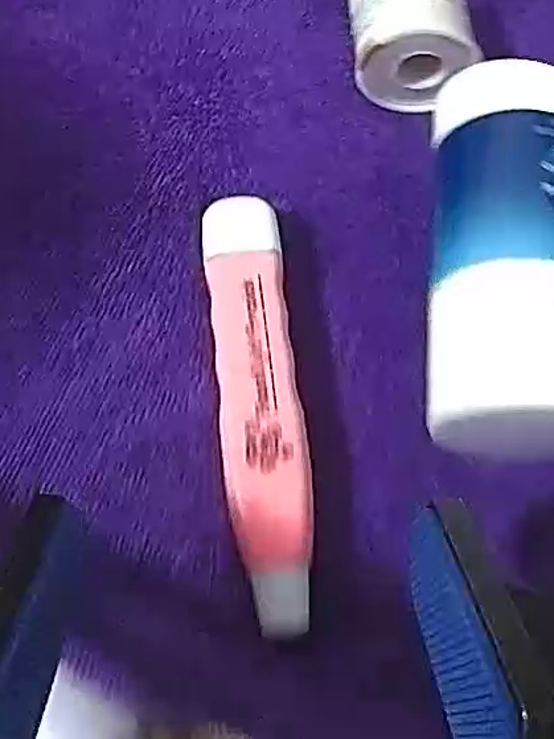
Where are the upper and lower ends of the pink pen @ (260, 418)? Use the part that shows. (231, 197) and (288, 639)
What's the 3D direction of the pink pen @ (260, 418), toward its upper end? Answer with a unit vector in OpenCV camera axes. [-0.13, -0.94, 0.31]
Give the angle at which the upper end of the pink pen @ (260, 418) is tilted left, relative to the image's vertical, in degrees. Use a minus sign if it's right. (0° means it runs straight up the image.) 7
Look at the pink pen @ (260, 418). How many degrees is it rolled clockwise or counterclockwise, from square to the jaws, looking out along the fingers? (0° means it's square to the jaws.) Counterclockwise by 9 degrees
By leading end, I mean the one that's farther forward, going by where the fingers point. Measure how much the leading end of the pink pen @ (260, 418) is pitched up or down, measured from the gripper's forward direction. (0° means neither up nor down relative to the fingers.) Up by 52 degrees
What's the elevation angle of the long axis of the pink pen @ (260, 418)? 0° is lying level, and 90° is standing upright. 1 degree
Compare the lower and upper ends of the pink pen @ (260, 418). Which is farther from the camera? The upper end
